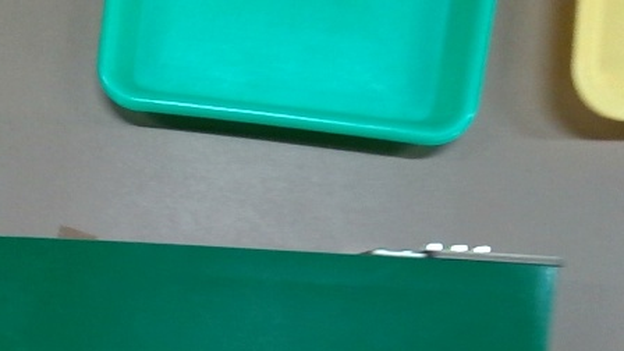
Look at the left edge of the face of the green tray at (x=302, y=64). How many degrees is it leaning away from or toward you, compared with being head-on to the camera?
10° toward
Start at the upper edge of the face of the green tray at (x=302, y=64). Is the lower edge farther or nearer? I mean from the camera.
nearer
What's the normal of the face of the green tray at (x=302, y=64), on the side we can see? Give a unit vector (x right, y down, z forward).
x=0.18, y=-0.22, z=-0.96
